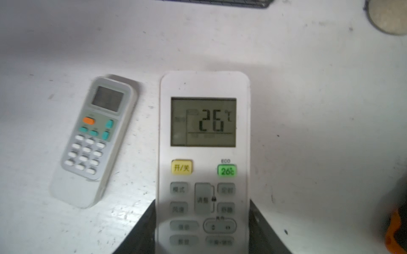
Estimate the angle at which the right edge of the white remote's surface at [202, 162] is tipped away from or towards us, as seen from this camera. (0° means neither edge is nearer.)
0 deg
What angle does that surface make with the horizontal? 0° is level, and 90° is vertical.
8 deg
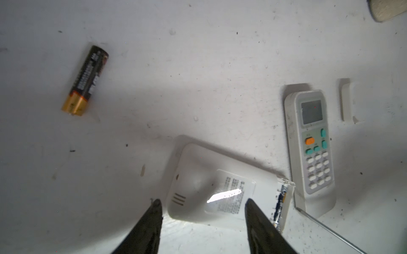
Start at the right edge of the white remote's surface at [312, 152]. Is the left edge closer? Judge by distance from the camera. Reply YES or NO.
YES
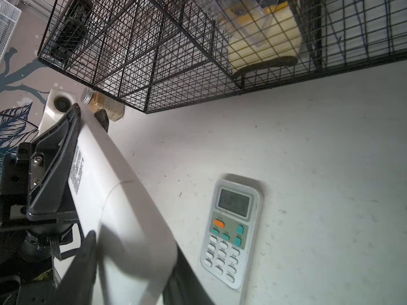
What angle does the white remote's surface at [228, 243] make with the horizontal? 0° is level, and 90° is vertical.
1 deg
